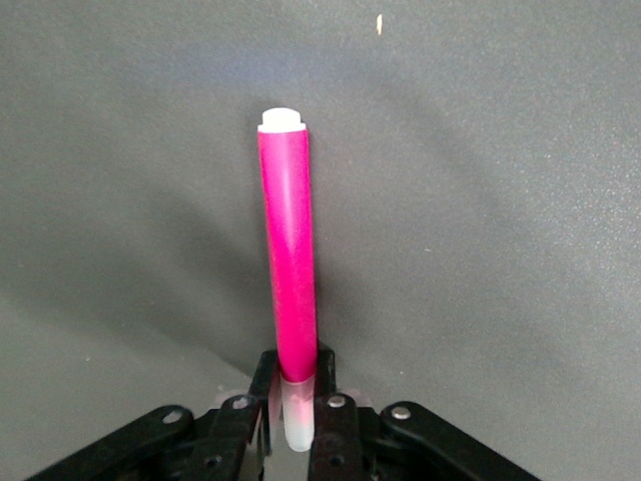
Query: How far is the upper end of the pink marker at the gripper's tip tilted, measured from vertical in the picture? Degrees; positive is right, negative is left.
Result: -4
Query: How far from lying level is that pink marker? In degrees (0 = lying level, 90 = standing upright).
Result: 3°
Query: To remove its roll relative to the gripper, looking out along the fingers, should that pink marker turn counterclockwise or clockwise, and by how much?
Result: turn it clockwise by 1°
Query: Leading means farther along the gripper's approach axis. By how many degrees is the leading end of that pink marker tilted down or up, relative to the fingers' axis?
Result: down by 73°
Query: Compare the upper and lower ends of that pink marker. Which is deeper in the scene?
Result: lower
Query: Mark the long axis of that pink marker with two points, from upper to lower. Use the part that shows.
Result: <280, 108> and <304, 450>
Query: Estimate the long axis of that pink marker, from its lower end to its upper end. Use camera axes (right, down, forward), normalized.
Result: (-0.03, -0.93, -0.37)
